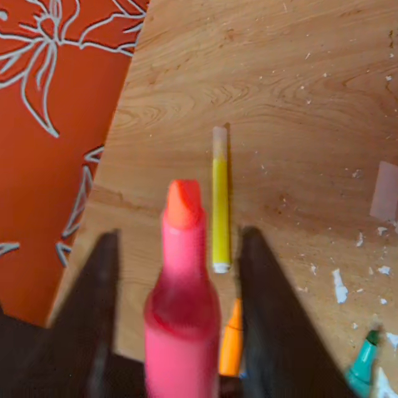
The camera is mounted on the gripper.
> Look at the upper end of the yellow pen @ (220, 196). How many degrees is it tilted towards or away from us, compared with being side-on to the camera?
22 deg away
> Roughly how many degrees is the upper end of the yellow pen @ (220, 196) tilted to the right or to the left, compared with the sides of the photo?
1 deg left
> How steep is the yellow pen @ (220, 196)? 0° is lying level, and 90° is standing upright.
0 deg
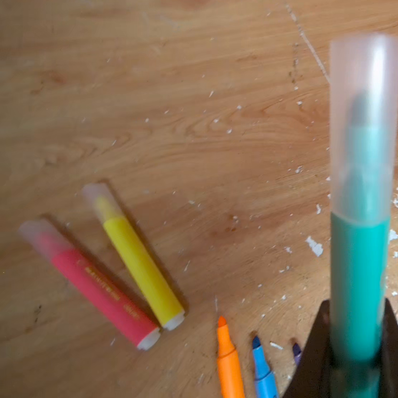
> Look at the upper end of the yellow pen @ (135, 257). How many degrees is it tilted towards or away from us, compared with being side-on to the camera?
22 deg away
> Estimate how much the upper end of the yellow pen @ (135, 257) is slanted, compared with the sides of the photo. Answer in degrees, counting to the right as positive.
-31
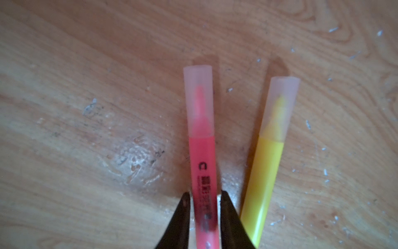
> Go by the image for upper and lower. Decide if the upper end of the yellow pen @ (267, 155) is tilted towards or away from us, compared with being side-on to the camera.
towards
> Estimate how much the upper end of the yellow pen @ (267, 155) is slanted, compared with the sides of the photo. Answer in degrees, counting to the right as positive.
13
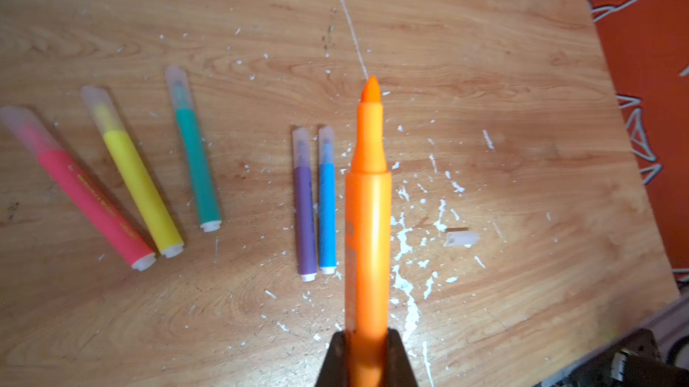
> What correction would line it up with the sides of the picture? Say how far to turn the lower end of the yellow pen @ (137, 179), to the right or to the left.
turn it 27 deg left
